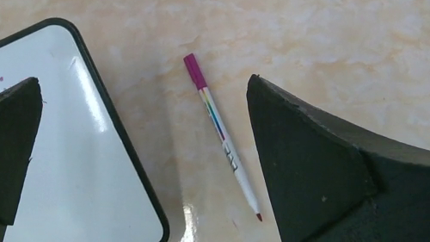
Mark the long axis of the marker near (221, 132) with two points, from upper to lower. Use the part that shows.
(187, 55) and (261, 221)
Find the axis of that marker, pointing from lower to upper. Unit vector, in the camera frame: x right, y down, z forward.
x=-0.38, y=-0.89, z=0.23
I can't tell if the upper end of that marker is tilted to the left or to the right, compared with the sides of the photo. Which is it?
Left
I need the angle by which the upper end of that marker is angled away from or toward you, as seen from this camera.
Away by 12 deg
